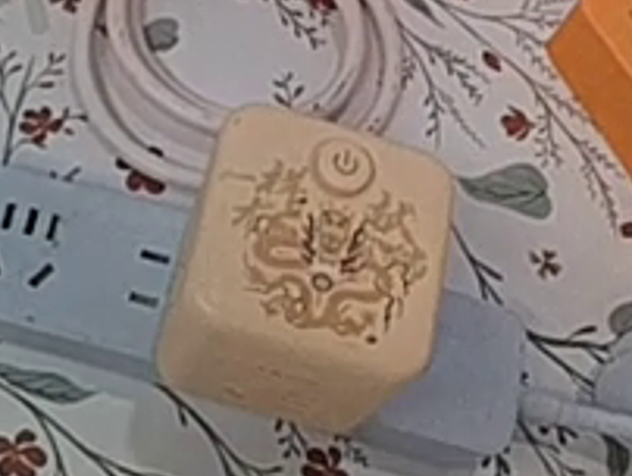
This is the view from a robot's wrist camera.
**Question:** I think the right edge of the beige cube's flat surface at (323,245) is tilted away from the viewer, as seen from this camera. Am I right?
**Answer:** yes

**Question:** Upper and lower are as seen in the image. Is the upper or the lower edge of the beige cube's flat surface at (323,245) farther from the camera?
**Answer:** upper

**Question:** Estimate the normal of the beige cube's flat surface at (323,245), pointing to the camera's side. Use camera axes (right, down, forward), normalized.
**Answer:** (0.24, -0.38, -0.90)

